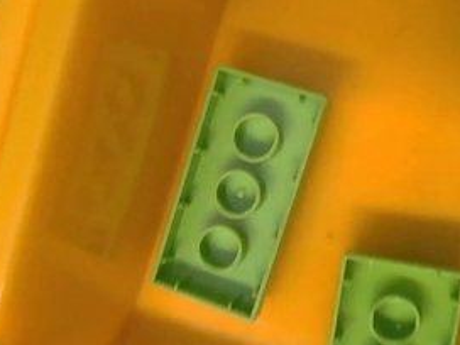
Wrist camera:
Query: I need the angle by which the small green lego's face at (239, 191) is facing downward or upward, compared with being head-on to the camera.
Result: Downward by 3 deg.
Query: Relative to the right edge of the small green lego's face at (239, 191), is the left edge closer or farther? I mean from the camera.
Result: Farther.
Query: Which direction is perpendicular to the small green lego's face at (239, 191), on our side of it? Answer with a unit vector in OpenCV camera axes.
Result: [-0.23, 0.02, -0.97]
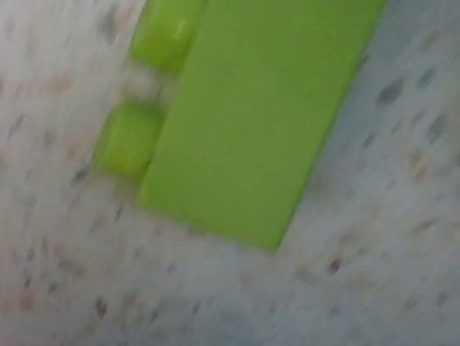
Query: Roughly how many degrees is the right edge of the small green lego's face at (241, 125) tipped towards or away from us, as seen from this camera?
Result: Away from us by 15 deg.
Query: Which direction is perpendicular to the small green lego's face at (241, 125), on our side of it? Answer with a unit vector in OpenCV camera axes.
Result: [0.25, 0.01, -0.97]
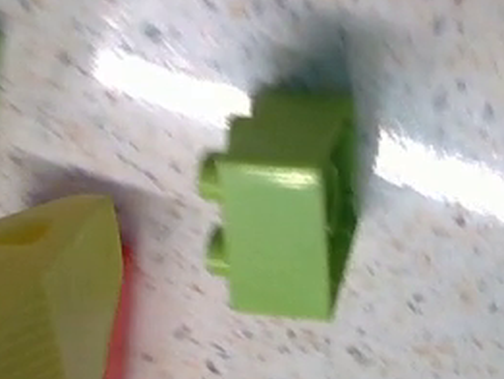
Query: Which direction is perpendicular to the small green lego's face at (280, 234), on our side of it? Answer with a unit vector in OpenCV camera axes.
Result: [-0.28, 0.52, -0.81]
